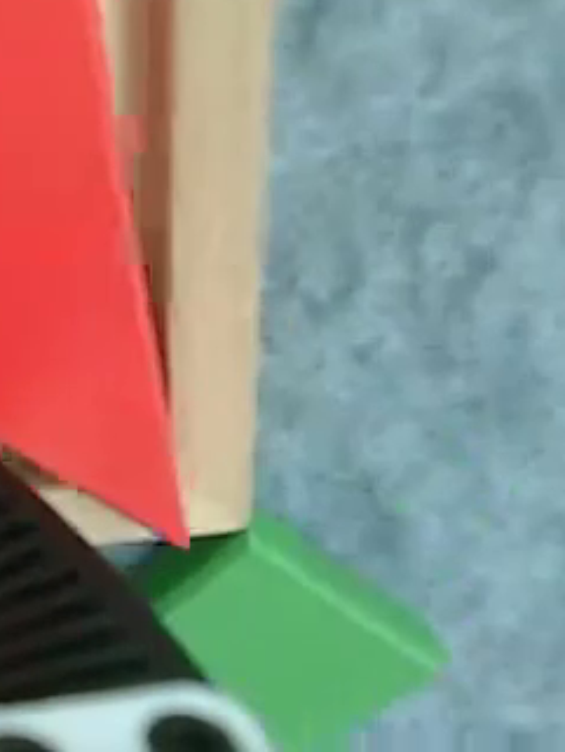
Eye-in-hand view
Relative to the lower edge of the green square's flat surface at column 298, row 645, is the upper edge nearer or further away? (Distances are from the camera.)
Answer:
nearer
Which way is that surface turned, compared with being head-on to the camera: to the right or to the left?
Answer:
right
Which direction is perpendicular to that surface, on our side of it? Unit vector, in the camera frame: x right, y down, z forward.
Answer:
[0.27, 0.59, -0.76]
